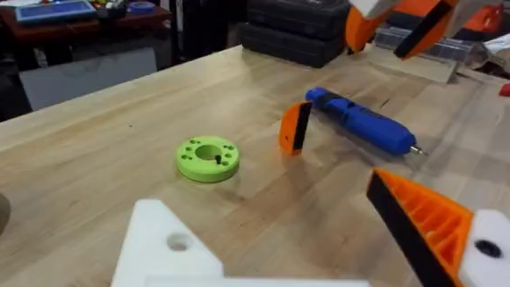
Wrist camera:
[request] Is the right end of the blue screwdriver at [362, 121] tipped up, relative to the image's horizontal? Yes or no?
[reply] no
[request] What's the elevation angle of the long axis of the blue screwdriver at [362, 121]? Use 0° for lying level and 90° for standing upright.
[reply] 0 degrees
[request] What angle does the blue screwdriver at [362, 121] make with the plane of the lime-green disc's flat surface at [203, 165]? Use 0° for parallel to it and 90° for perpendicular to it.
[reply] 1 degree
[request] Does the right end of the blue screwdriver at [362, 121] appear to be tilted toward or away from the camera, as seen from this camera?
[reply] toward the camera
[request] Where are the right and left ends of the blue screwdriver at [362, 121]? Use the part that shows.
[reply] [423, 155] and [307, 91]
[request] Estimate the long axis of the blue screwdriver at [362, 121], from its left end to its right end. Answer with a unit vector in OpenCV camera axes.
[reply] (0.58, 0.49, -0.65)
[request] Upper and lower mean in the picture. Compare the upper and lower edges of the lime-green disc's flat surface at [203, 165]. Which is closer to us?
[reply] the lower edge
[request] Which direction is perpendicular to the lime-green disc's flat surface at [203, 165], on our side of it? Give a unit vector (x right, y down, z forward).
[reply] (0.09, -0.82, -0.57)
